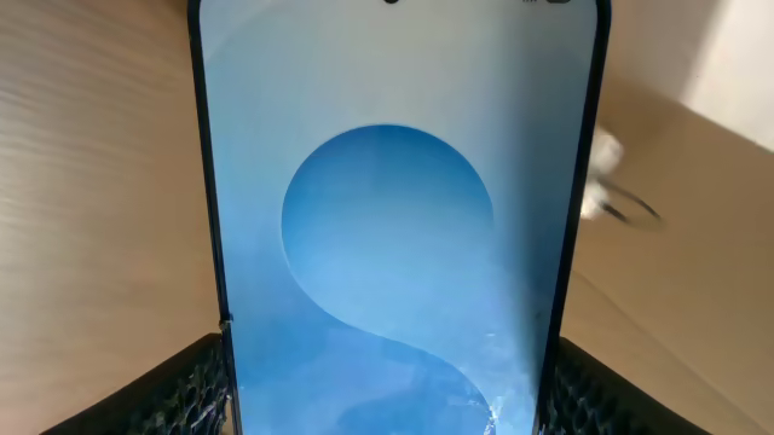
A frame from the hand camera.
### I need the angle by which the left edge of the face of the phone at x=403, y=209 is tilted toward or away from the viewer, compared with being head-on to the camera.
Away from the viewer by 2°.

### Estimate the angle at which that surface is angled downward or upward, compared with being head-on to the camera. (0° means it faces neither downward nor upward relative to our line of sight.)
Downward by 15°.

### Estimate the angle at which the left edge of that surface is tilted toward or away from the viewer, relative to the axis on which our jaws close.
Away from the viewer by 3°.

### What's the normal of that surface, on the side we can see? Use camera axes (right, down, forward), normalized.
[-0.07, 0.28, -0.96]

